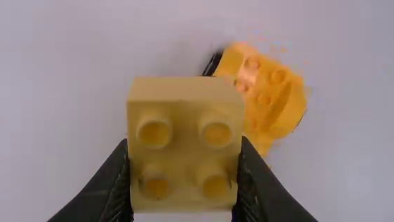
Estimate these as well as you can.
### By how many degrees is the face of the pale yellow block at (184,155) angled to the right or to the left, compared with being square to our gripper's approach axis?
Left by 1 degree.

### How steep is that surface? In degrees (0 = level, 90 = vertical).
8 degrees.

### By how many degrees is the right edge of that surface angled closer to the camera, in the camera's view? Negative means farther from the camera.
-1

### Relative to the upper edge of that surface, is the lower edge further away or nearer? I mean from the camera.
Further away.

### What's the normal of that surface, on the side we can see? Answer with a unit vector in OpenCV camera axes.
(0.06, 0.34, -0.94)

